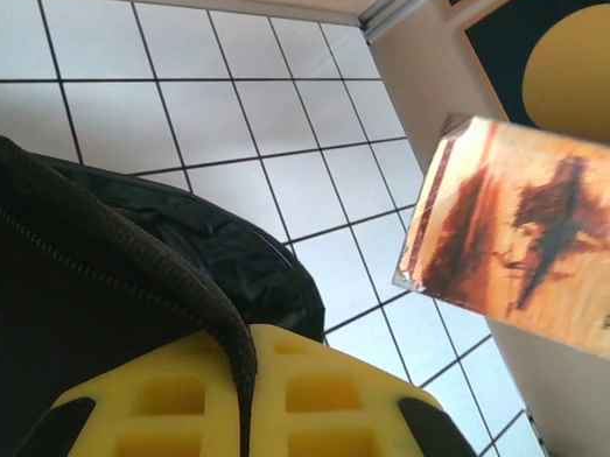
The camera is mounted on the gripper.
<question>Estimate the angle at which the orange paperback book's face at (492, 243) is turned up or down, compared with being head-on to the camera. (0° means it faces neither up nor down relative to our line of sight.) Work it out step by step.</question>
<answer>Normal (right, down, forward): [-0.31, 0.15, -0.94]
Result: 10 degrees down</answer>
